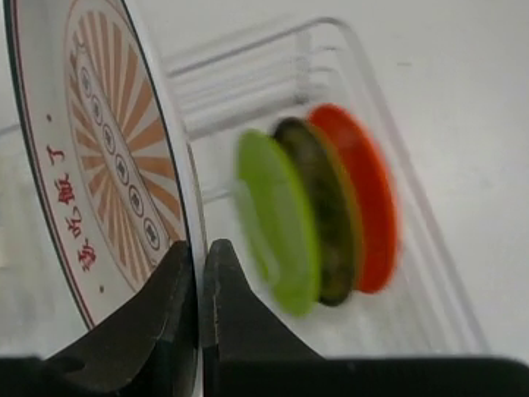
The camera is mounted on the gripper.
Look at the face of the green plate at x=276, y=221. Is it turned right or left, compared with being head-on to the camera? Left.
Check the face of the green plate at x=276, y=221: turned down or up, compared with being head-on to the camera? Down.
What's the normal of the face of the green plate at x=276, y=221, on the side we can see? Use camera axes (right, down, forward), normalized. (-0.92, 0.23, -0.32)
